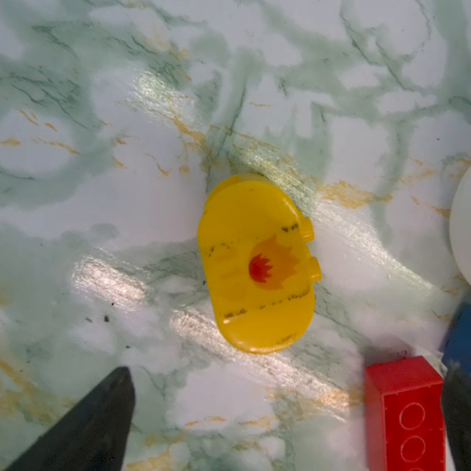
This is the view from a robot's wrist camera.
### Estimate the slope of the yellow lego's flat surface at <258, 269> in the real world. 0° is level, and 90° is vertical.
1 degree.

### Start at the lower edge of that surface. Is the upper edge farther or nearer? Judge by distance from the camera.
Nearer.

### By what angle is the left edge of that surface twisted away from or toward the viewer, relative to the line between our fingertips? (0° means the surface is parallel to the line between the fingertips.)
Toward by 10 degrees.

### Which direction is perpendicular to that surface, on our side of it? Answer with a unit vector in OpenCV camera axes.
x=0.05, y=0.26, z=-0.96

